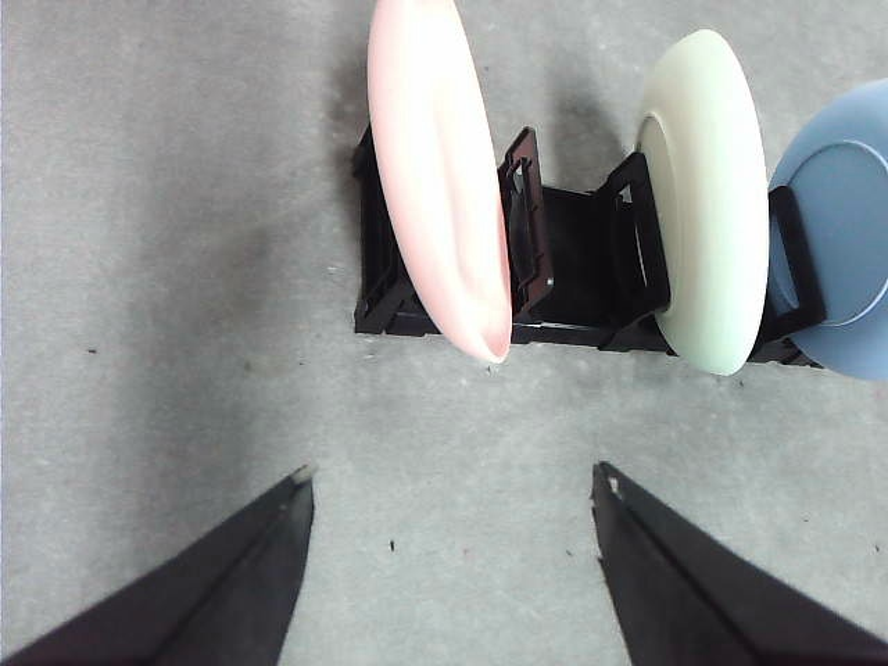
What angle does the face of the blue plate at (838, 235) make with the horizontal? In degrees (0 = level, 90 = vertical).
80°

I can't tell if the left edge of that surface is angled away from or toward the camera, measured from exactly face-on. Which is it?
away from the camera

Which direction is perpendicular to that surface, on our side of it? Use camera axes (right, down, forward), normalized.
[-0.98, 0.02, -0.22]

